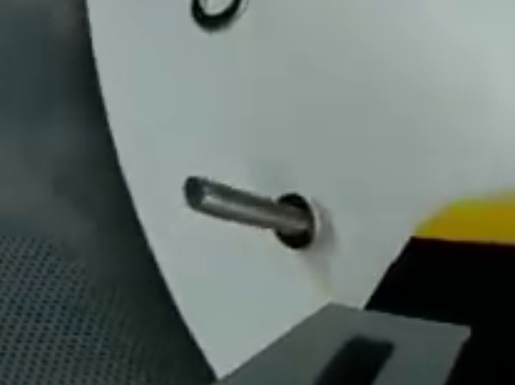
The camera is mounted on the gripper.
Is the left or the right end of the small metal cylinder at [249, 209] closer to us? Left.
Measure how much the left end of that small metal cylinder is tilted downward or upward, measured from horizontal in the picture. 16 degrees up.
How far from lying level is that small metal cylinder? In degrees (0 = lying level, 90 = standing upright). 89 degrees.
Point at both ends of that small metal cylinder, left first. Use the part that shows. [184, 188] and [315, 226]
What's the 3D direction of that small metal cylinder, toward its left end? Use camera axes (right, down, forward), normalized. (-0.58, -0.16, -0.80)
